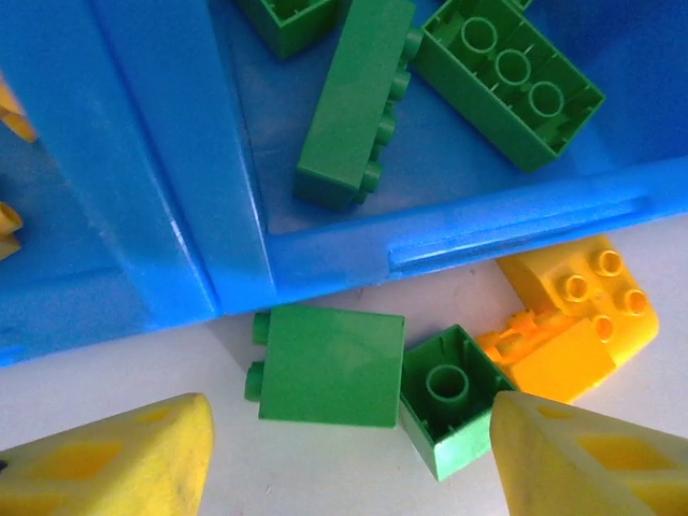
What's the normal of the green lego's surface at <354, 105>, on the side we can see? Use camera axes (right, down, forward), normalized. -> (0.10, -0.12, -0.99)
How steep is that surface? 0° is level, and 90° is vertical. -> 4 deg
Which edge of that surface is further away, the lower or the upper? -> upper
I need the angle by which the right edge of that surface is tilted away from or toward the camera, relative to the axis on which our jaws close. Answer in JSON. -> {"direction": "away", "degrees": 7}
